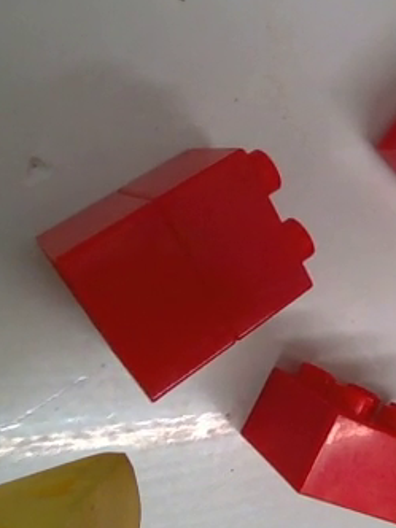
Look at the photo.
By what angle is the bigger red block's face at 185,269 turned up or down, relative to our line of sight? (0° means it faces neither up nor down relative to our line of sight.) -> 9 deg down
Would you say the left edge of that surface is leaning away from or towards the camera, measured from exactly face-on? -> Towards the camera
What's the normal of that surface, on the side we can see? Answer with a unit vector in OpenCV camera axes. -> [0.30, 0.15, -0.94]
